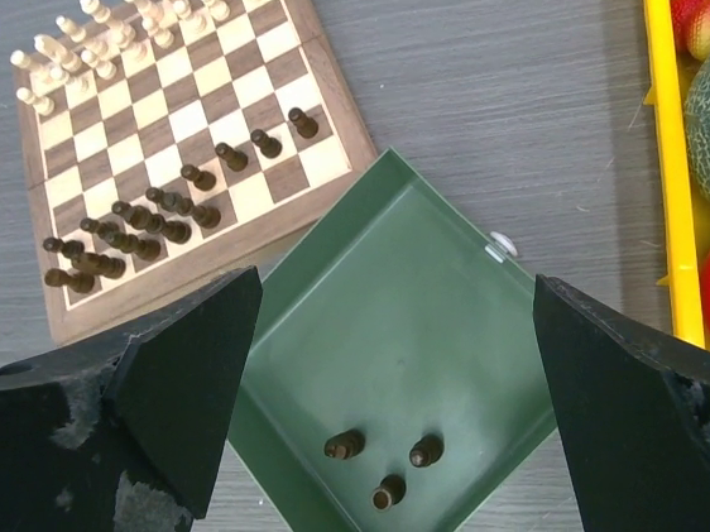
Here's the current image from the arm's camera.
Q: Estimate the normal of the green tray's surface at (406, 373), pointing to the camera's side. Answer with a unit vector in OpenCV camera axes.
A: (-0.31, -0.20, -0.93)
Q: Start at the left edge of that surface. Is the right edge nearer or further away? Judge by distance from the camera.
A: Nearer
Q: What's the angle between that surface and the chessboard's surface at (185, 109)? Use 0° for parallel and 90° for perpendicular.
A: 1 degree
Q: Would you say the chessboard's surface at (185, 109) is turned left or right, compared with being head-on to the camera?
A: Left
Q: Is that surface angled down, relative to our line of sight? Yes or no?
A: No
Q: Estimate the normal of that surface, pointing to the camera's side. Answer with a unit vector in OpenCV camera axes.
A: (-0.31, -0.18, -0.93)
